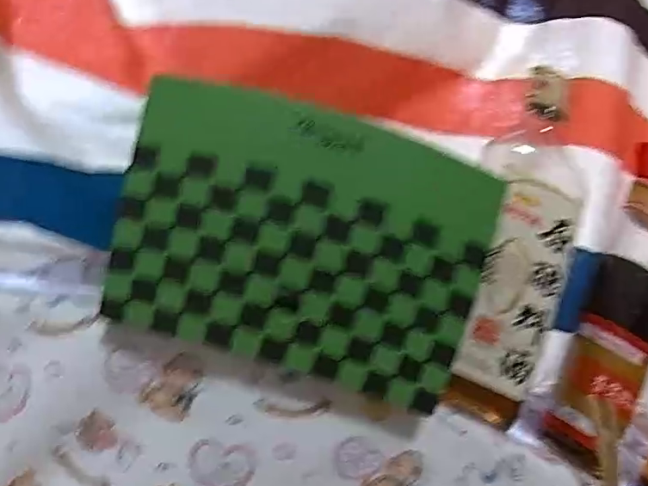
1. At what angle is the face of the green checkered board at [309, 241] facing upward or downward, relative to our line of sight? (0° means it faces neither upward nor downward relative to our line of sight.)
1° upward
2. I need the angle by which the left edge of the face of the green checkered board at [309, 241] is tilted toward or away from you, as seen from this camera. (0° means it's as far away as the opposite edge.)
4° toward me
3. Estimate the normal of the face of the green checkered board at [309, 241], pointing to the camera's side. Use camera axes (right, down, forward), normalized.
[0.10, -0.02, -0.99]
